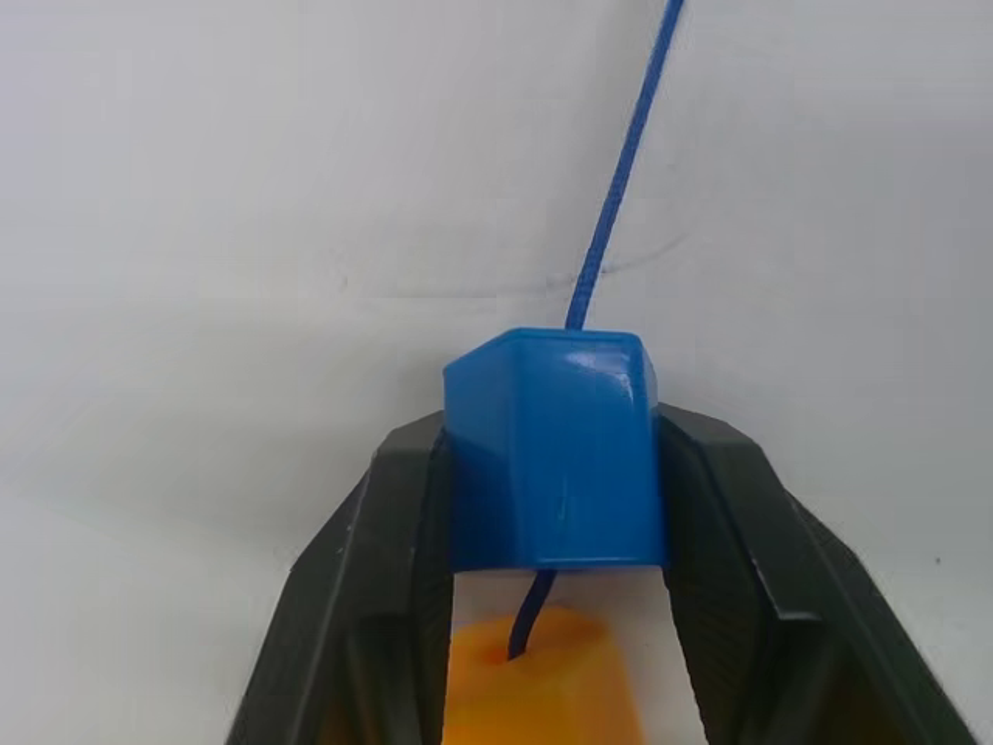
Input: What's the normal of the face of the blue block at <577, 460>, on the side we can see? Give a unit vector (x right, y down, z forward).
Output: x=0.10, y=-0.20, z=-0.98
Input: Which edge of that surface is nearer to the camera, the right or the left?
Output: Left.
